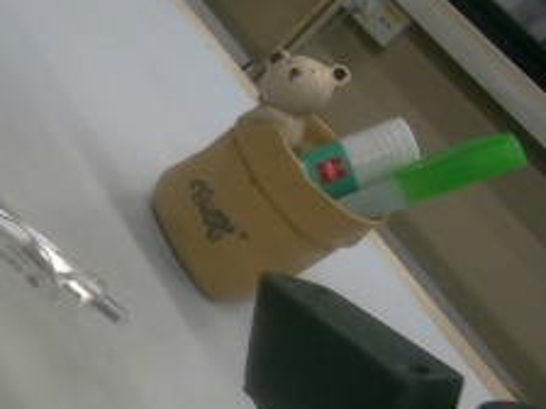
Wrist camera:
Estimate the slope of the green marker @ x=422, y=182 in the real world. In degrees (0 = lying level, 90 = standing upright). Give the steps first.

Ends: right x=518, y=144; left x=343, y=214
Axis, left to right (right, down, forward): (0.89, -0.41, -0.19)
Up: (0.71, -0.59, -0.38)
Result: 72 deg.

